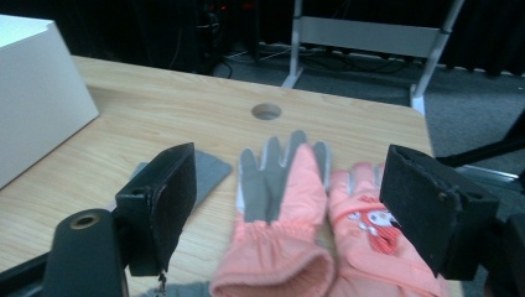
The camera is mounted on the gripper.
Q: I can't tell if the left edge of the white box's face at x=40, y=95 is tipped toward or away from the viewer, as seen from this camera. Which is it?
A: Toward.
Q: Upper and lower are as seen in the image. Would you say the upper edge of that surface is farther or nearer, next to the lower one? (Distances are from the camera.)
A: Nearer.
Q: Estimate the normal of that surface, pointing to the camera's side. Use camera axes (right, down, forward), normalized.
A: [0.95, 0.22, -0.23]
